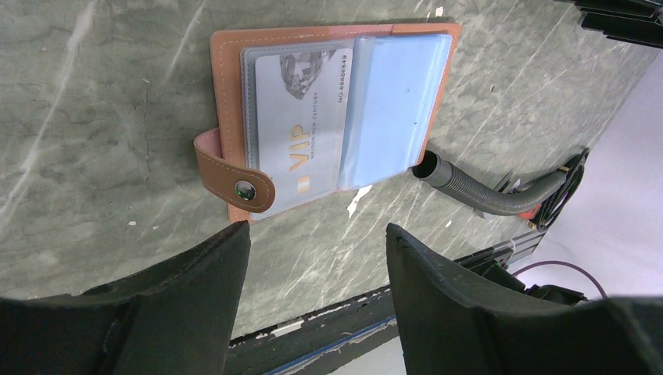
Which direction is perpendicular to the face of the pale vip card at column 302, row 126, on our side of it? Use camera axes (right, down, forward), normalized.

x=0.58, y=0.50, z=-0.64

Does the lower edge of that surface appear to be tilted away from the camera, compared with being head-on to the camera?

yes

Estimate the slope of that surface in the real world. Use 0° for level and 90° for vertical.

0 degrees

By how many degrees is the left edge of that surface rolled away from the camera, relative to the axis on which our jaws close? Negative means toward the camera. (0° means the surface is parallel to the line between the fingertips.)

-36

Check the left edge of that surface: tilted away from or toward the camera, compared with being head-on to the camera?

toward

